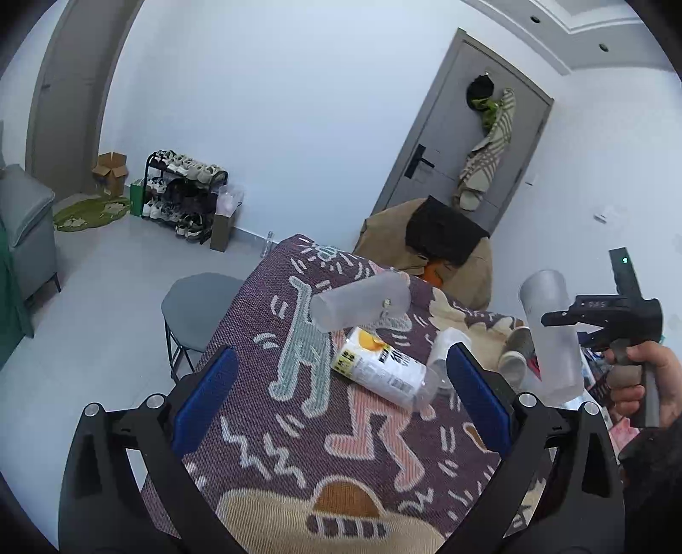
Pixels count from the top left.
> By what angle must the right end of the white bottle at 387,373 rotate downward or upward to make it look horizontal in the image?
turn it 31 degrees up
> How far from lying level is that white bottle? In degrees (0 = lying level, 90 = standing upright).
2 degrees
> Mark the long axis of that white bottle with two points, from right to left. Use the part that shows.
433,399 and 342,345
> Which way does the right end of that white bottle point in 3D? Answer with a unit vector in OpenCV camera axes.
x=0.83, y=0.53, z=-0.15
